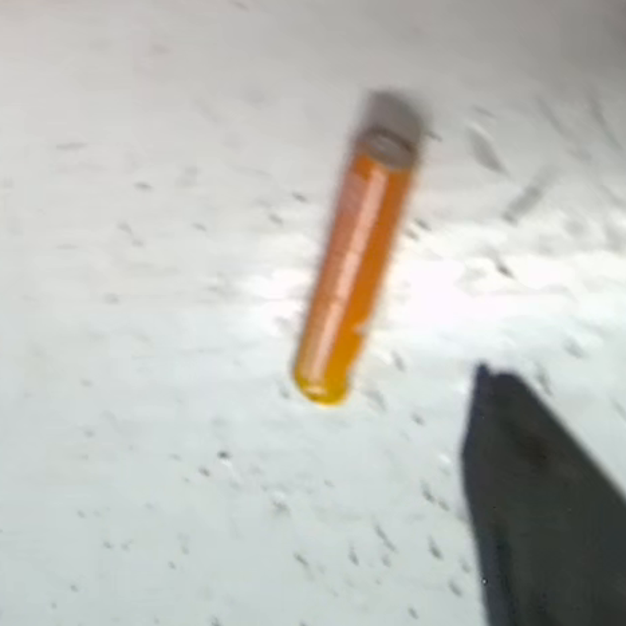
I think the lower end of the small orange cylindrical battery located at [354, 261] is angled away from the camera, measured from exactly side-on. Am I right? yes
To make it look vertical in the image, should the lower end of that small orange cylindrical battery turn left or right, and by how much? turn it right by 15°
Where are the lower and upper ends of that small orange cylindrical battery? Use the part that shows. [316, 403] and [389, 130]
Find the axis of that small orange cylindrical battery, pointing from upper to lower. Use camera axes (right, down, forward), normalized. (-0.25, 0.78, 0.57)
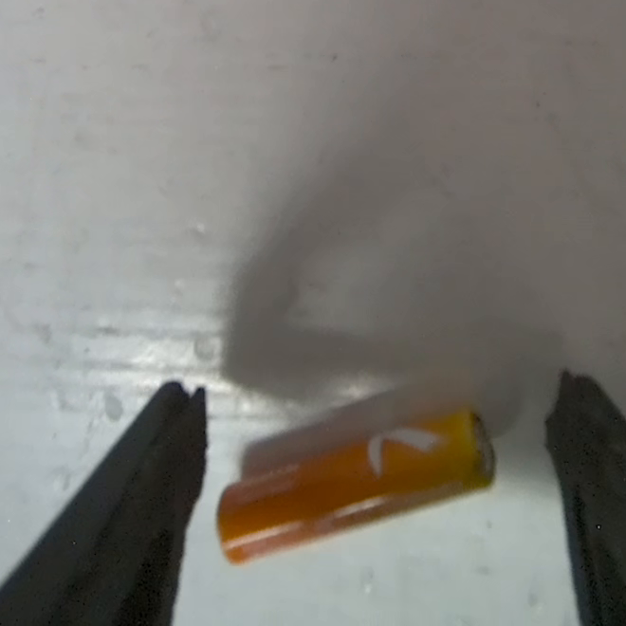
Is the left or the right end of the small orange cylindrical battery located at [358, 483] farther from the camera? left
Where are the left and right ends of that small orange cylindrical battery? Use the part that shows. [217, 529] and [489, 440]
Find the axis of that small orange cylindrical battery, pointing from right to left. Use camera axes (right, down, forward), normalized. (-0.89, 0.28, 0.37)
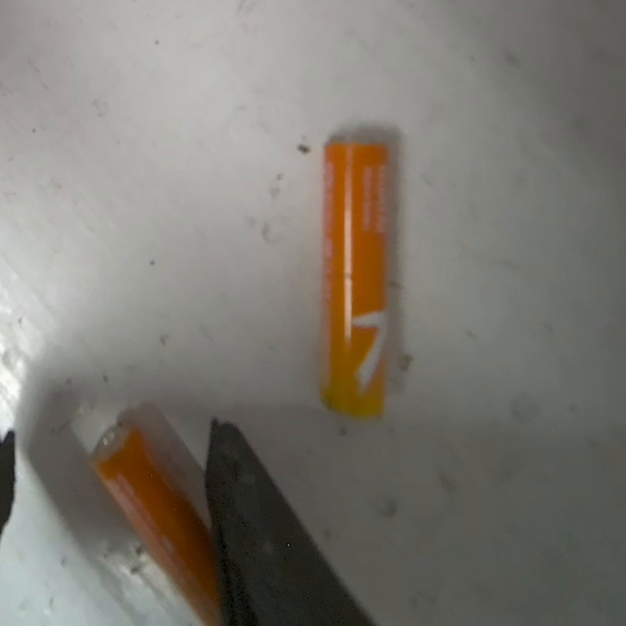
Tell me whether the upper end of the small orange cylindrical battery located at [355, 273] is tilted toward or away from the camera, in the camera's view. toward
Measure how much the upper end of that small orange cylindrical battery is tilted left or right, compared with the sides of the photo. 0°
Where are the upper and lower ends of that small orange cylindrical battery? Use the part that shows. [355, 141] and [354, 415]
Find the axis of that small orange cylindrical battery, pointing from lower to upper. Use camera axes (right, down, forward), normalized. (0.06, -0.98, -0.20)
